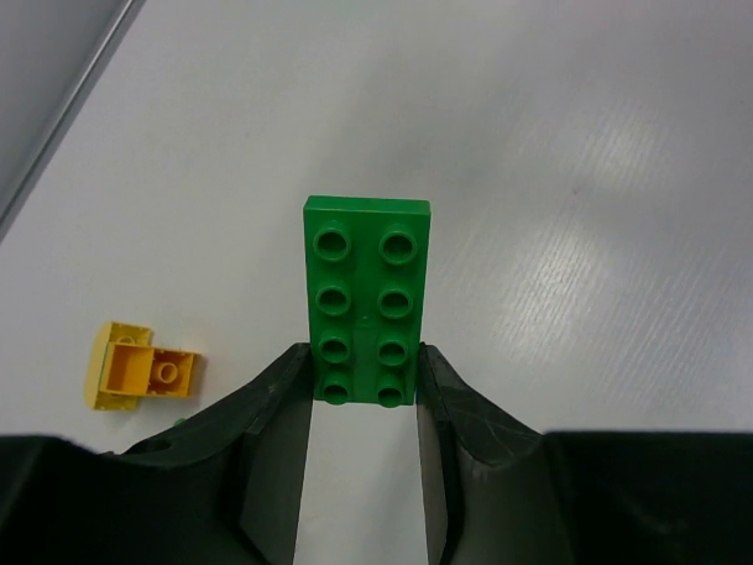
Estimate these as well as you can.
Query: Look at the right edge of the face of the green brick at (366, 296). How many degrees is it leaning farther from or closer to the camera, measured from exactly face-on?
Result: 5° closer
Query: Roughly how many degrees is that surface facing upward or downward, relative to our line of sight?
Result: 27° down
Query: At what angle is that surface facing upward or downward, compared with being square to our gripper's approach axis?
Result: 23° up
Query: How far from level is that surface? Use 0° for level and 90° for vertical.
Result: 41°
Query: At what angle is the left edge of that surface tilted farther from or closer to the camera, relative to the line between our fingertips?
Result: 3° farther
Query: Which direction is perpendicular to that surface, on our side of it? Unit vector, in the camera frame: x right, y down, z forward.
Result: x=-0.06, y=0.42, z=-0.90
